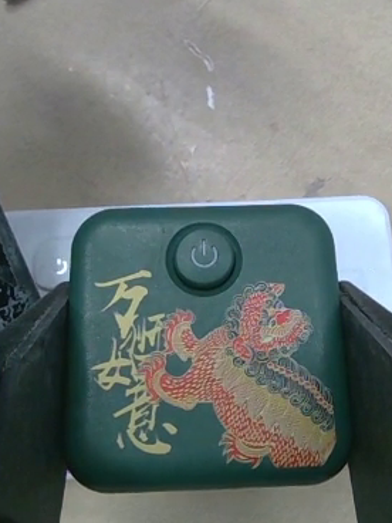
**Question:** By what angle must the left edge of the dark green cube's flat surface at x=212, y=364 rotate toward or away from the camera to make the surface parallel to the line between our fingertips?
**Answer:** Turn it 1 degree away from the camera.

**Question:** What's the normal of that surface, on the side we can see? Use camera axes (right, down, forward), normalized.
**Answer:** [-0.01, -0.24, -0.97]

